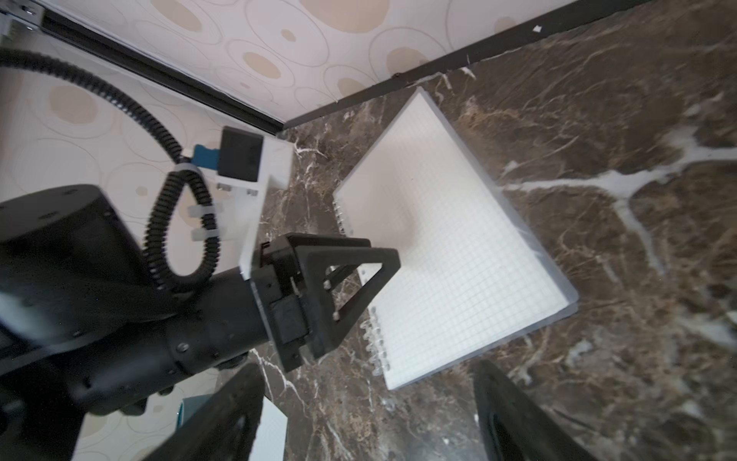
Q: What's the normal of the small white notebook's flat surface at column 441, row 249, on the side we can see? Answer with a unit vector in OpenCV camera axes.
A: (-0.75, -0.19, -0.63)
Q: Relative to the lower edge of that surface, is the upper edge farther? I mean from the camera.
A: Yep.
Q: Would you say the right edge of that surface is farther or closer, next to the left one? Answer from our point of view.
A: Closer.
